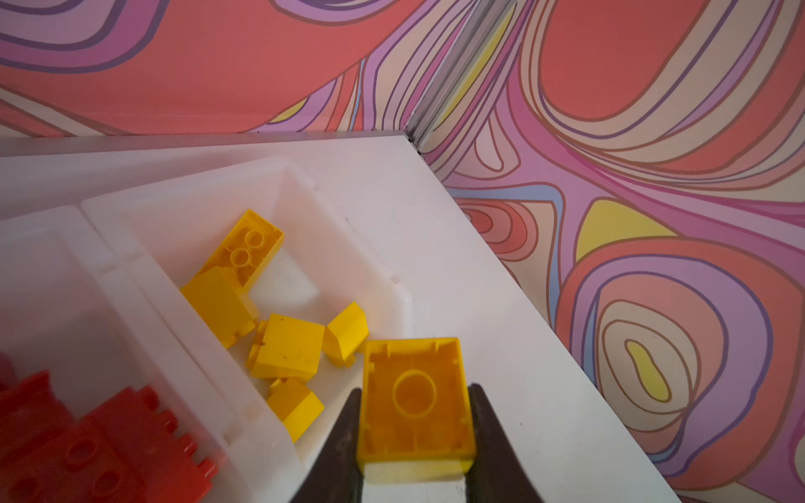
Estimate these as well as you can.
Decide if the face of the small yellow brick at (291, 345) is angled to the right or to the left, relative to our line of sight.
right
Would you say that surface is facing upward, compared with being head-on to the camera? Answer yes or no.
yes
